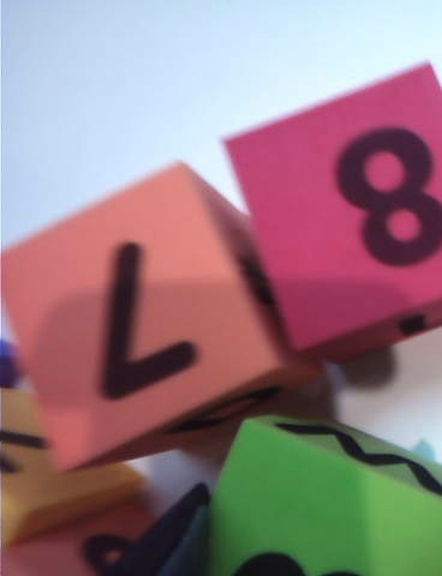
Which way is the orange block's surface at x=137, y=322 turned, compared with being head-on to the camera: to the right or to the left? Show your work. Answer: Normal (right, down, forward): (-0.36, -0.16, -0.92)
Result: To the left.
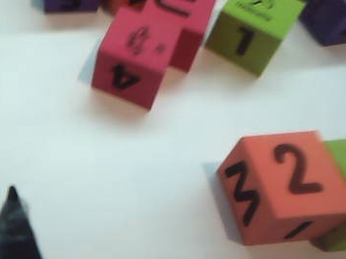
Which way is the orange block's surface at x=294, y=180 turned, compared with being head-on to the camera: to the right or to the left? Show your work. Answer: Normal (right, down, forward): (0.24, -0.51, -0.83)
Result: To the right.
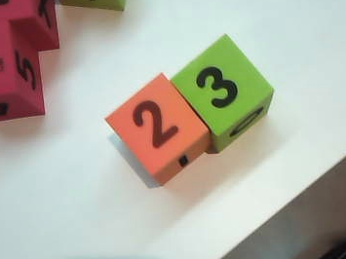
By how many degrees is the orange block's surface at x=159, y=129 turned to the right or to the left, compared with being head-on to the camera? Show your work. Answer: Normal (right, down, forward): (-0.11, -0.26, -0.96)
Result: 8 degrees to the left.
